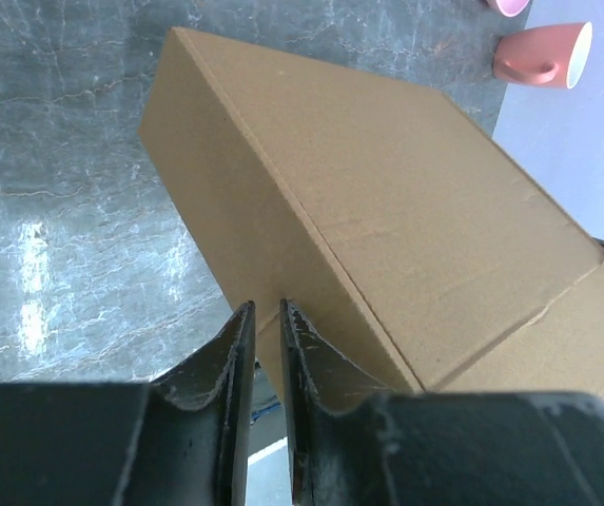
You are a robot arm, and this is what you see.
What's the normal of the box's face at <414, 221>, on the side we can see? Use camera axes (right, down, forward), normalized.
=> [0.52, -0.59, -0.62]
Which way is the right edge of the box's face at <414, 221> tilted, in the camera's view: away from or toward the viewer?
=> away
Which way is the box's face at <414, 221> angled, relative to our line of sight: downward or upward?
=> up
